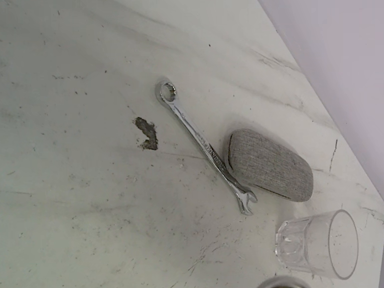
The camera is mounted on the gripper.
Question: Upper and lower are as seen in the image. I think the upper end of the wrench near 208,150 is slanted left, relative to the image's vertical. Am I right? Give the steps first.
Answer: Ends: upper 156,83; lower 255,211
Result: Yes

